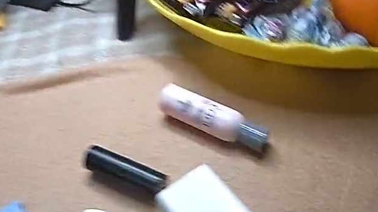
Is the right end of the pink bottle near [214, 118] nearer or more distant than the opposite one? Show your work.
Ends: right [267, 144]; left [160, 94]
Axis, left to right (right, down, forward): [0.87, 0.39, -0.29]
Result: nearer
